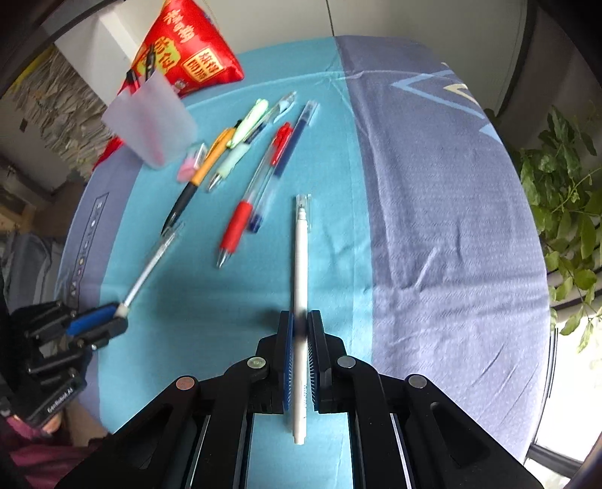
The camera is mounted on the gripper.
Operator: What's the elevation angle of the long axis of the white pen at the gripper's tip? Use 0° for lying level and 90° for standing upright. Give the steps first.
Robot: Ends: lower (299, 444); upper (301, 194)
Axis, upper to lower (right, down, forward): [-0.01, 0.91, -0.41]
Up: [-0.20, -0.36, -0.91]
Result: 2°.
